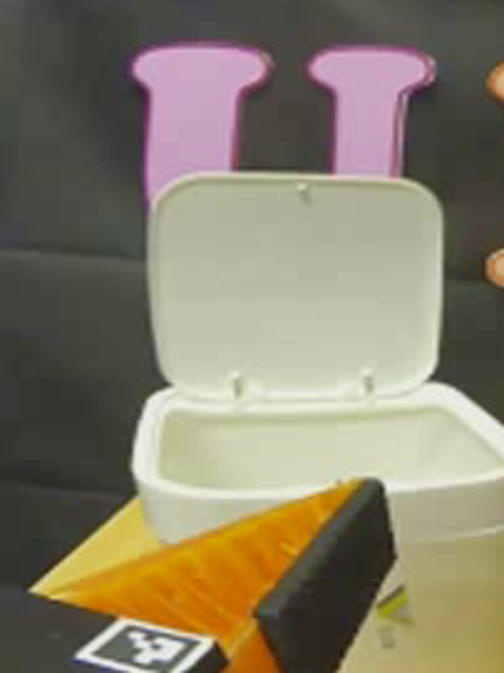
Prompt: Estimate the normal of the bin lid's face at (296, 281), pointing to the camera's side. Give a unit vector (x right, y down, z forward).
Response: (0.06, 0.36, -0.93)

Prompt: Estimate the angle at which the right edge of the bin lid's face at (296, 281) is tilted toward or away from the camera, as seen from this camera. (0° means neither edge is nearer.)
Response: away from the camera by 7 degrees

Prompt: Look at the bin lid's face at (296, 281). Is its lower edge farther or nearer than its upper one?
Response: farther

